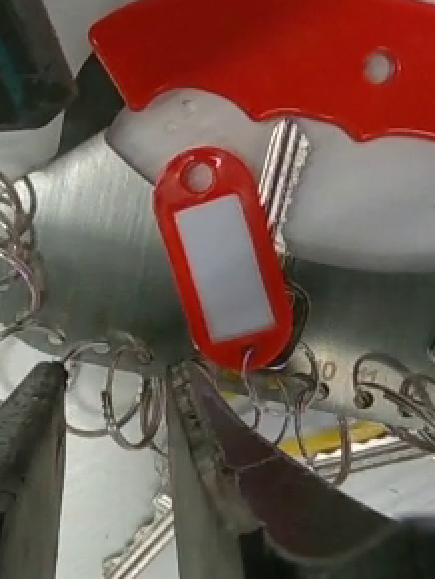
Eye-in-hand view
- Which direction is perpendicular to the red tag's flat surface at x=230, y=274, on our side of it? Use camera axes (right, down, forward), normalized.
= (0.03, 0.13, -0.99)
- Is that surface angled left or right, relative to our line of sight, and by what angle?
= 3 degrees right.
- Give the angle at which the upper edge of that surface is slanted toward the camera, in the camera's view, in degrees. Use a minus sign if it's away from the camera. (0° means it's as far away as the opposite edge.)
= 7
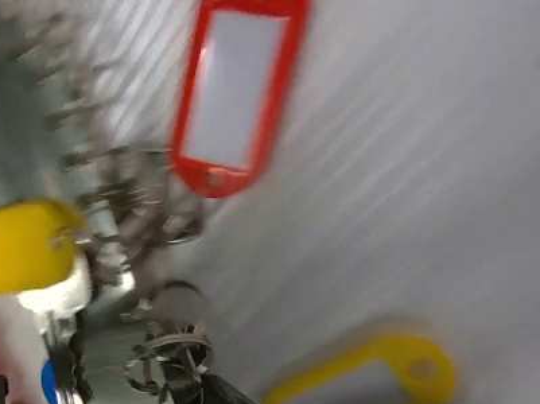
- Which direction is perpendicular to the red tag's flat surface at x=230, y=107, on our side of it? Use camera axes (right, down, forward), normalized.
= (-0.10, 0.26, -0.96)
